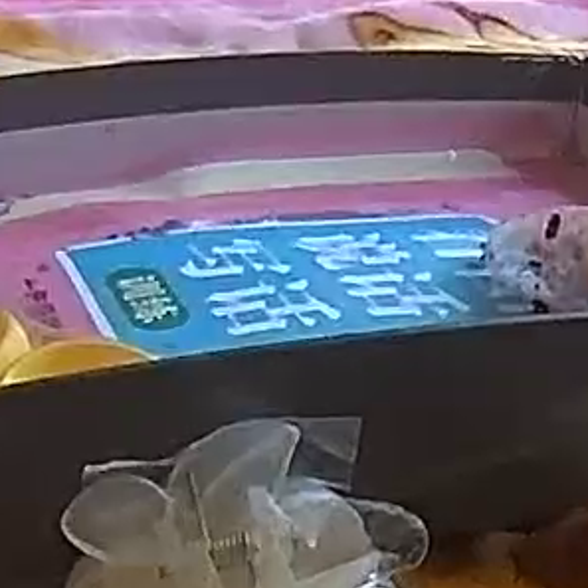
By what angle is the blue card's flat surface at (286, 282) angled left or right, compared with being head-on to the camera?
right by 6 degrees
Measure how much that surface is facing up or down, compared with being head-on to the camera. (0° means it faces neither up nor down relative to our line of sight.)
up by 68 degrees
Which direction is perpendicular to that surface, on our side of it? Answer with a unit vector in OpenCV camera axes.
x=0.05, y=-0.92, z=-0.39
